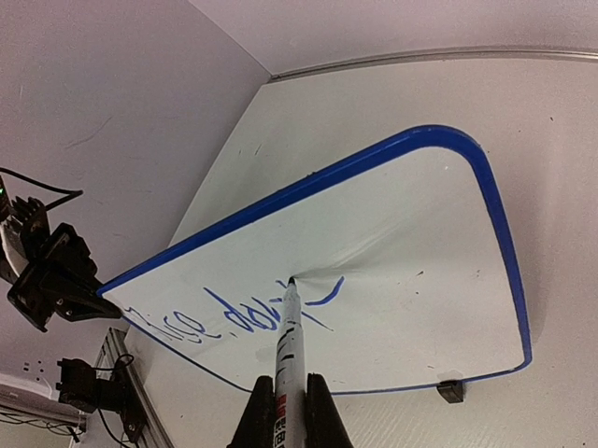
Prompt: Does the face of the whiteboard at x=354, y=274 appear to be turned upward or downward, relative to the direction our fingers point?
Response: down

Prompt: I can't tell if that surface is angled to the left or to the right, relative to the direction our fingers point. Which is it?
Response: left

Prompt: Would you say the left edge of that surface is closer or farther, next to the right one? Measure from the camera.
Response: farther

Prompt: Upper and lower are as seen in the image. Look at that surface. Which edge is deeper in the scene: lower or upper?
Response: lower

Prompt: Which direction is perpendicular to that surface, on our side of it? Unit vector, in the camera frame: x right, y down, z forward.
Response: [-0.21, 0.70, -0.68]

